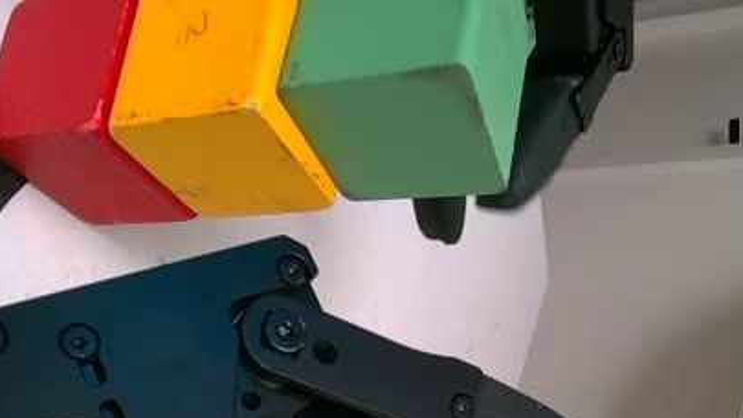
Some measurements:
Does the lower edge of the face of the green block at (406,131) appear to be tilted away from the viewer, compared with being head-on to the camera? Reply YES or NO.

YES

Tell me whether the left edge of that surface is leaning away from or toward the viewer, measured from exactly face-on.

away

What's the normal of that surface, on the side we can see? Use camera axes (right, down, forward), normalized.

(-0.11, 0.86, -0.49)

